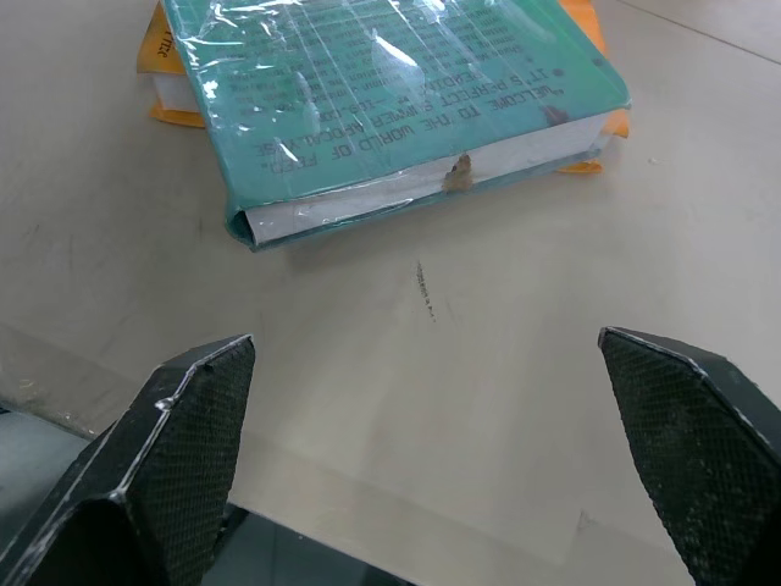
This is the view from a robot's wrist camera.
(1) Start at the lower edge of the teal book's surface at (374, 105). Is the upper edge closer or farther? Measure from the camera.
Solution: Farther
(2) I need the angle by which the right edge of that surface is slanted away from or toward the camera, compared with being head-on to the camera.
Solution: Away by 4°
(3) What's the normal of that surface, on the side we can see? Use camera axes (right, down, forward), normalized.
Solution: [0.07, -0.47, -0.88]
